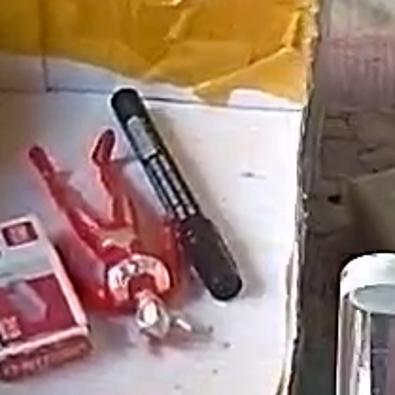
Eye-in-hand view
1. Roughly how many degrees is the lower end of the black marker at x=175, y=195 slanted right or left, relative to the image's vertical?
Right by 29 deg.
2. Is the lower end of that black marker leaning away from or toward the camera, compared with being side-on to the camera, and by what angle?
Toward by 46 deg.
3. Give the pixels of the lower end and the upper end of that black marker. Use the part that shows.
x=233, y=299 and x=117, y=90
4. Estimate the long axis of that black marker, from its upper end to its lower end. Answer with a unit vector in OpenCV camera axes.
(0.36, 0.62, -0.70)
